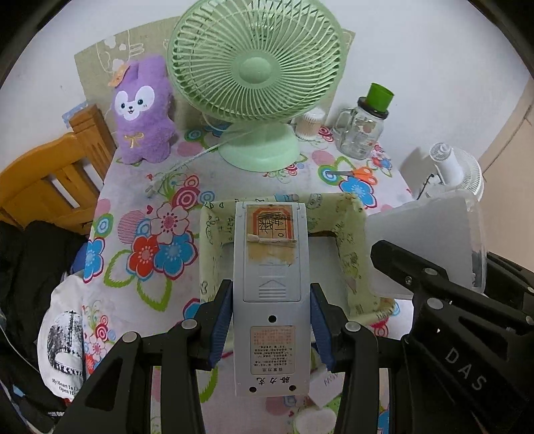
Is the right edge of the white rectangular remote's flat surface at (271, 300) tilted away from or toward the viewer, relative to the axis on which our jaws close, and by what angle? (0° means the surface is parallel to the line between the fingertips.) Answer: away by 3°
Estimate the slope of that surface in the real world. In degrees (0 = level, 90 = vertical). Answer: 12°
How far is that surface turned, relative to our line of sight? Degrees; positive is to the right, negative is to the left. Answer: 5
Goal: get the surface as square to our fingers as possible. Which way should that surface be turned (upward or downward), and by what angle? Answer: turn it down by 32°
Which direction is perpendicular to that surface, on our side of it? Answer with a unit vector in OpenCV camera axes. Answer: (0.06, -0.35, -0.93)
